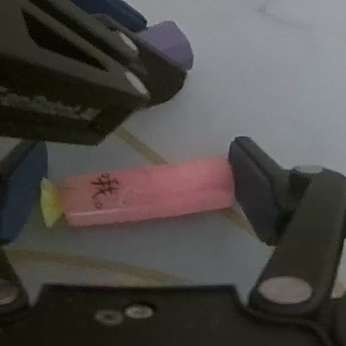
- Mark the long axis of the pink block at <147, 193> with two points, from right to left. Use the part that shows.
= <233, 180> and <61, 203>
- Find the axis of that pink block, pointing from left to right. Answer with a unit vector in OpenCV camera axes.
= x=0.98, y=-0.14, z=0.13
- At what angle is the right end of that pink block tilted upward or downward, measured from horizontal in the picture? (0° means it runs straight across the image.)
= 8° up.
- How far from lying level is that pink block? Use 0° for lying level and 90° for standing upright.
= 1°.
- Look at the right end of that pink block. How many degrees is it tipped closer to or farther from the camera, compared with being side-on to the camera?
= 4° farther.
